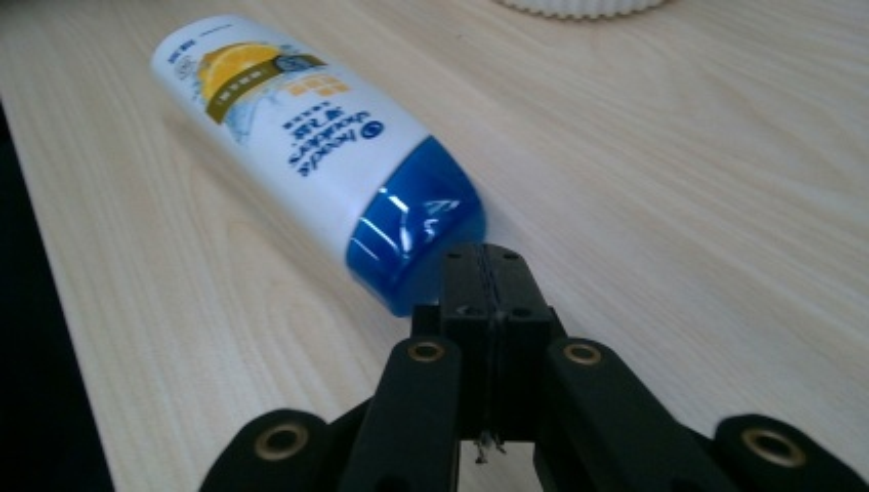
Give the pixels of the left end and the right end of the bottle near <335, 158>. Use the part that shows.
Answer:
<182, 19> and <458, 270>
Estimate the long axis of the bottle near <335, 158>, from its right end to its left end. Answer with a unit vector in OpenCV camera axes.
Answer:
x=-0.67, y=-0.61, z=0.42
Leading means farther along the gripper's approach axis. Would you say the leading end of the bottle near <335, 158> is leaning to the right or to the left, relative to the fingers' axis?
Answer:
To the left
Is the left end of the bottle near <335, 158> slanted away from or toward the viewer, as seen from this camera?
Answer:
Away from the viewer
